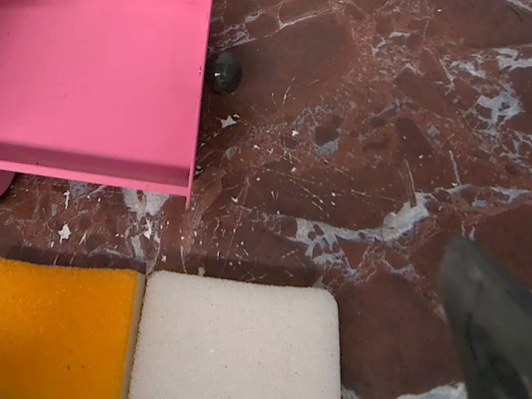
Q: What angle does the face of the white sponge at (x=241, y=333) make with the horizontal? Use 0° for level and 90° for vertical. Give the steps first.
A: Normal (right, down, forward): [-0.17, -0.27, -0.95]
Up: [-0.15, -0.26, -0.95]
Result: 1 deg
